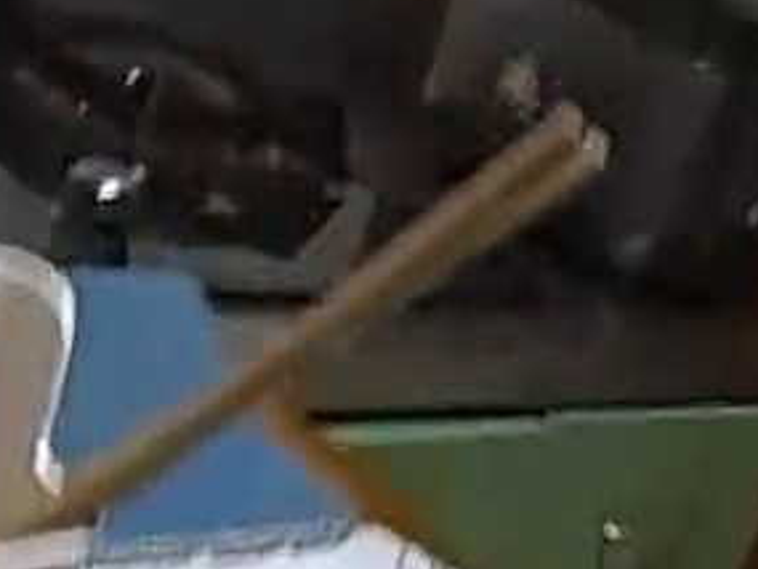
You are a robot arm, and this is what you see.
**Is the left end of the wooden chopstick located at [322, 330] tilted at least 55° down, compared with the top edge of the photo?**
no

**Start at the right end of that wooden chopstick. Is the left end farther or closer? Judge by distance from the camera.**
farther

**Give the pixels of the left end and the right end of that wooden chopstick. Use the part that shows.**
[39, 529] and [600, 129]

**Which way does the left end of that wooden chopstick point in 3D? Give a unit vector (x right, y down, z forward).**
(-0.81, 0.57, 0.11)

